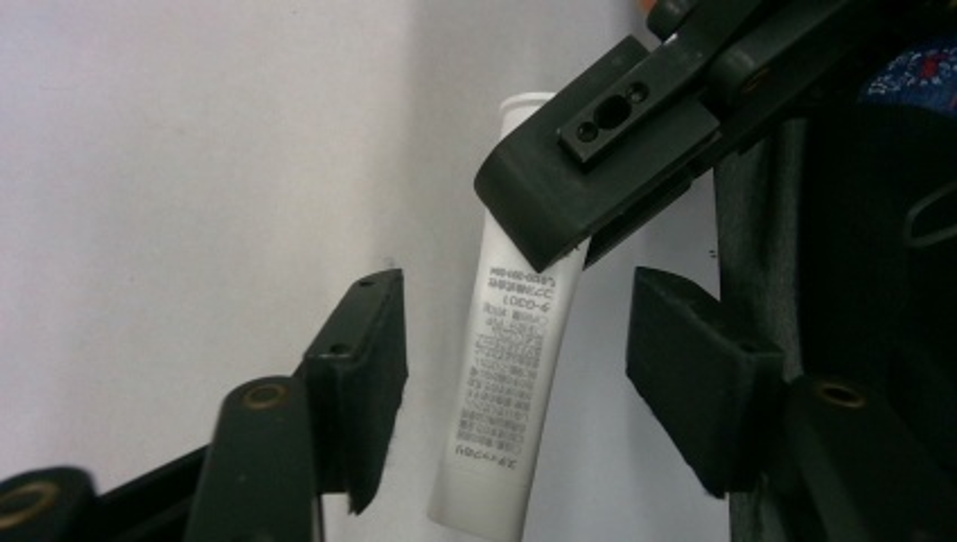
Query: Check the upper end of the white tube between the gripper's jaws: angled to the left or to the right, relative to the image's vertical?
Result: Right.
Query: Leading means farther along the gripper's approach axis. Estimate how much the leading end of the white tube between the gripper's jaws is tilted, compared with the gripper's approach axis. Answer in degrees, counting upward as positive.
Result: 71
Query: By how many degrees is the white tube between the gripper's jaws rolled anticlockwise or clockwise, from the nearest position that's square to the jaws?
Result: 12 deg clockwise.
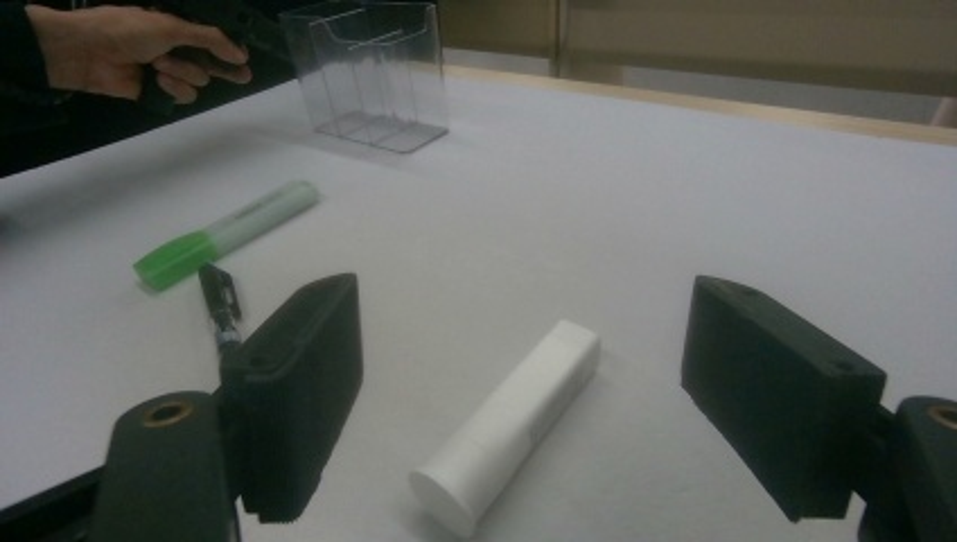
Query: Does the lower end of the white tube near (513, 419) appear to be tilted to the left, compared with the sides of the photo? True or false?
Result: True.
